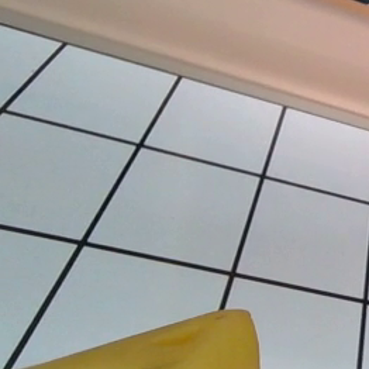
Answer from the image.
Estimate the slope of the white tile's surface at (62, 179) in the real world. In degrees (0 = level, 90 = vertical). 0°
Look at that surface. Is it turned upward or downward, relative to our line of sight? upward
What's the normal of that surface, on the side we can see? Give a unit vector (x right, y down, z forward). [0.08, -0.66, -0.75]
